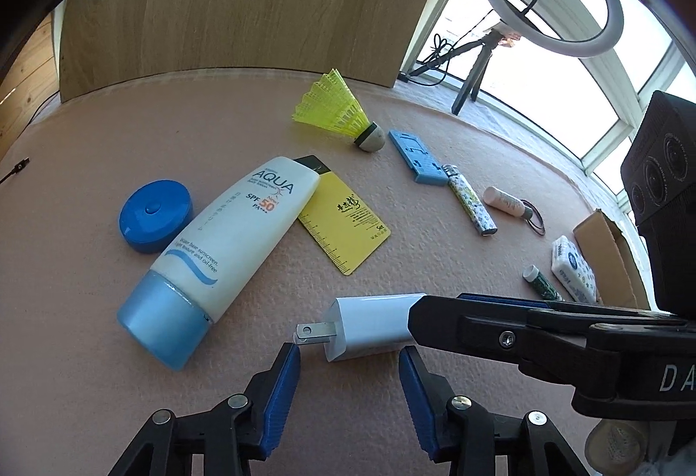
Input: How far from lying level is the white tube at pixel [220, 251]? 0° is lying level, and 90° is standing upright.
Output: 3°
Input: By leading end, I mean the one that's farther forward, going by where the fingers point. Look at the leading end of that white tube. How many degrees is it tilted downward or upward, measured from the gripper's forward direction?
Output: up by 38°
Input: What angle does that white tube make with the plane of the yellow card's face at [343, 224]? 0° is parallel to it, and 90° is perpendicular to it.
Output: 4°
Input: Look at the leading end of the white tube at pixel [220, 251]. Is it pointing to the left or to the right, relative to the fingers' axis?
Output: right
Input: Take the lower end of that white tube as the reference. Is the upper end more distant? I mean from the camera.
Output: yes
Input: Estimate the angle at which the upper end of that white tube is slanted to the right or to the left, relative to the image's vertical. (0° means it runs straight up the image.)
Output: right by 39°
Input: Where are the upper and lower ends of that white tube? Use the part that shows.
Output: [305, 161] and [149, 350]
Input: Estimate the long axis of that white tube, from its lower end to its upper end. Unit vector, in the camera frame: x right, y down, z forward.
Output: x=0.36, y=-0.65, z=0.66
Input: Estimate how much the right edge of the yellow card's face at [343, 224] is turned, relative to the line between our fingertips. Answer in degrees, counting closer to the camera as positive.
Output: -16
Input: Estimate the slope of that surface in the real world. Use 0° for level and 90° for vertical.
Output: 1°
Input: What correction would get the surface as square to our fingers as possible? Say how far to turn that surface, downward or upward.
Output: turn it down by 42°
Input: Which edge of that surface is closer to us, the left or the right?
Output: left
